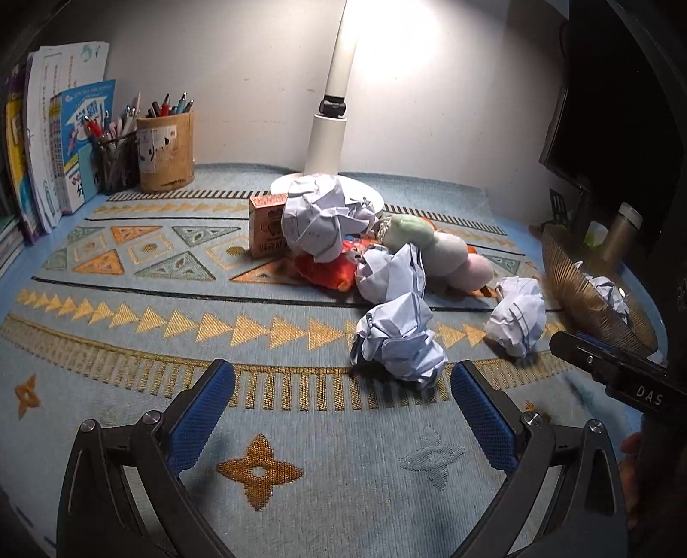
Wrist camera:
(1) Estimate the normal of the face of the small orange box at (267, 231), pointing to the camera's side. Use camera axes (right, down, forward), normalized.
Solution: (0.47, 0.68, -0.57)
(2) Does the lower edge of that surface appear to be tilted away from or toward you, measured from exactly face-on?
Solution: Away.
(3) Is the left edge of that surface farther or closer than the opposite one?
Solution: Closer.
